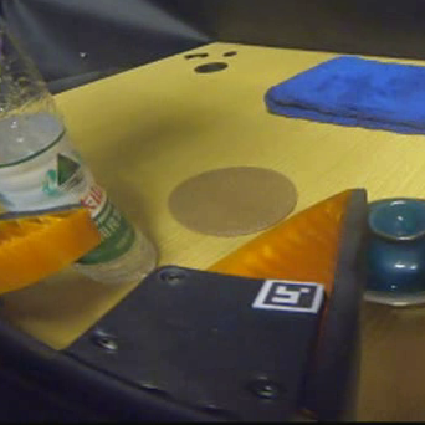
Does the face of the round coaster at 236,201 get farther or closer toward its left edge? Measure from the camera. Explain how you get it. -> Normal (right, down, forward): (-0.28, -0.72, -0.64)
Result: farther
